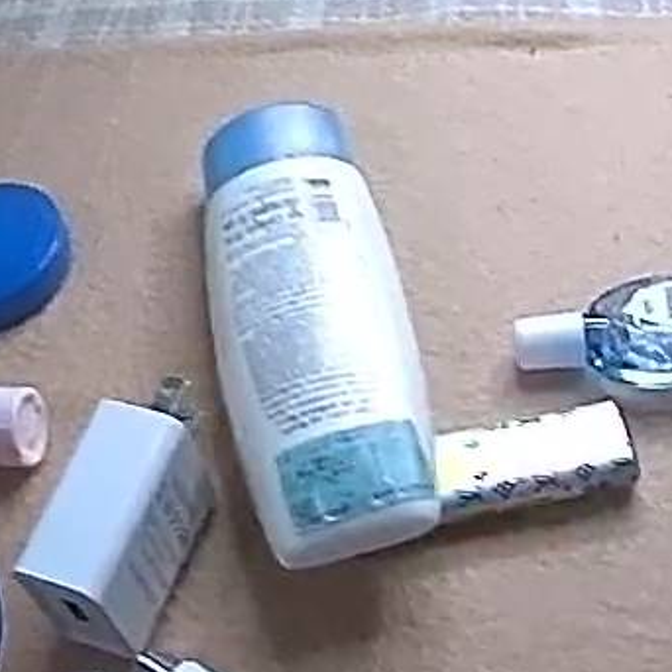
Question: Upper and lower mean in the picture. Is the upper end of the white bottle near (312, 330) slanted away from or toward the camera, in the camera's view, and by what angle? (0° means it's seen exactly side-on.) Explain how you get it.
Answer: Ends: upper (269, 105); lower (359, 555)
Axis, lower to upper (right, down, forward): x=-0.16, y=-0.74, z=0.66
Result: 43° away

